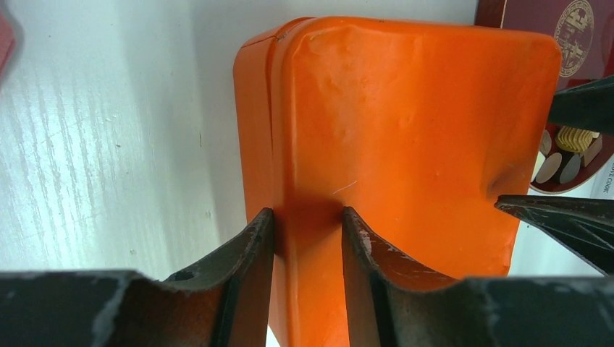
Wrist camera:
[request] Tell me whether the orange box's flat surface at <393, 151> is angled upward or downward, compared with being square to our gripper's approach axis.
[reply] upward
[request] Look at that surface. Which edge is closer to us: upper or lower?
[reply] the upper edge
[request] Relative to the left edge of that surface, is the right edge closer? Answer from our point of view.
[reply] no
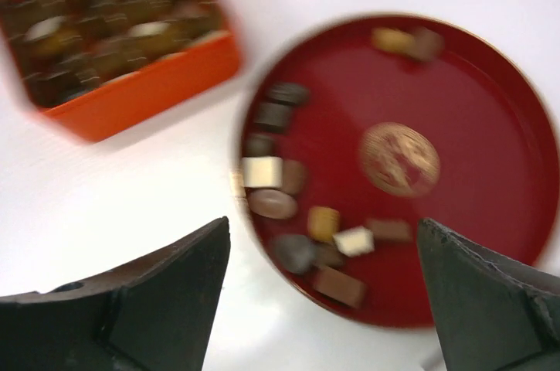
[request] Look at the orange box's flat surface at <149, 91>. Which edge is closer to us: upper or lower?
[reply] the upper edge
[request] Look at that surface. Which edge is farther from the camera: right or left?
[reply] the right edge
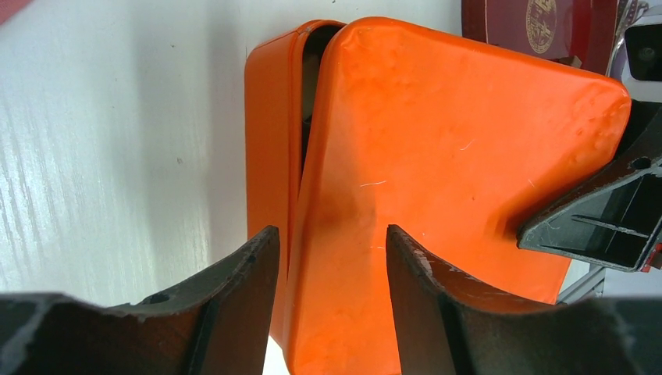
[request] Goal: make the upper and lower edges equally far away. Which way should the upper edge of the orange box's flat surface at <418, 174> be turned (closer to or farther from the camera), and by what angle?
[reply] turn it farther from the camera by 18°
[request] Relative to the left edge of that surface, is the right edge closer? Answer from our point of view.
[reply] no
